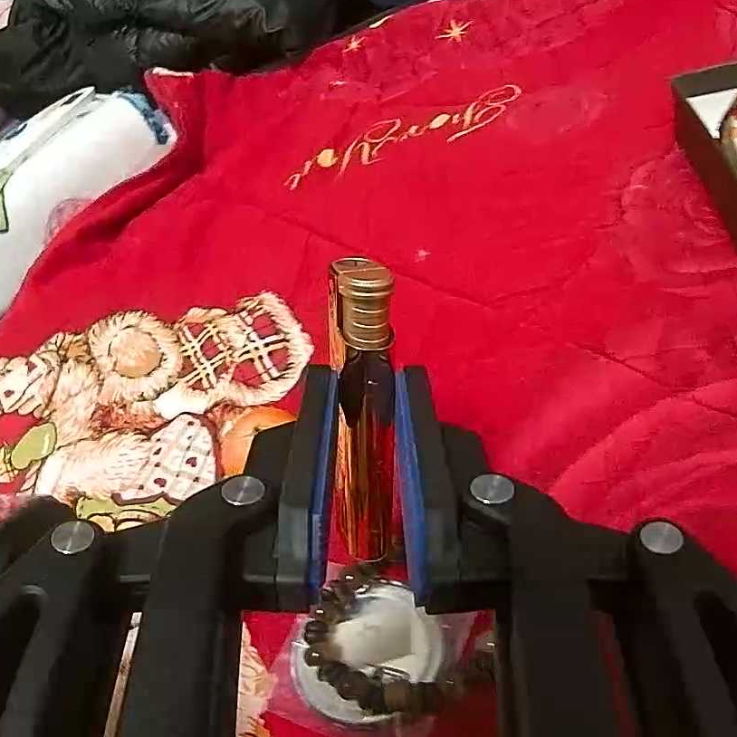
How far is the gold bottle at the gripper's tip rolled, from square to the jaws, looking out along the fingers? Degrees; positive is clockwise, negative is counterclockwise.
-1
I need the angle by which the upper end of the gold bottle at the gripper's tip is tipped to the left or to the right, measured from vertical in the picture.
1 deg left
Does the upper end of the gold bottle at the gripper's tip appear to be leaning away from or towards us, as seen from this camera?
Towards
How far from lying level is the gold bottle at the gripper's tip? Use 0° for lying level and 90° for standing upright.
59 deg
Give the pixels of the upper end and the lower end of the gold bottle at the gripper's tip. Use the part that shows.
<362, 258> and <366, 560>
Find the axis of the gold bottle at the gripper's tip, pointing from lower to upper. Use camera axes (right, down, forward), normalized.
[-0.01, -0.91, -0.41]
